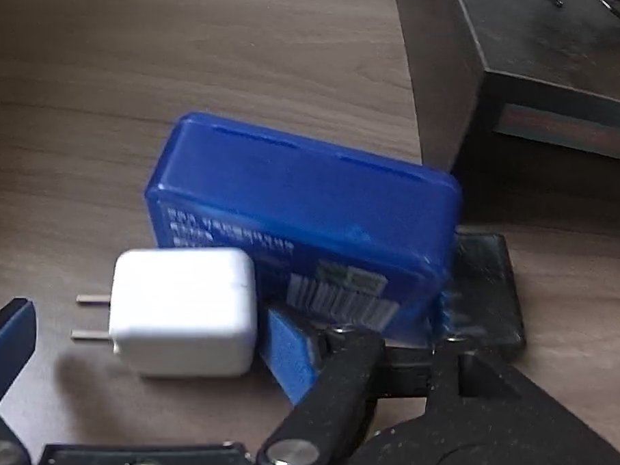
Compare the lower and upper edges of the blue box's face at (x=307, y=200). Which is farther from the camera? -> Upper
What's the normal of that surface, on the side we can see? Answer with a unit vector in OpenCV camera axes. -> [0.05, -0.41, -0.91]
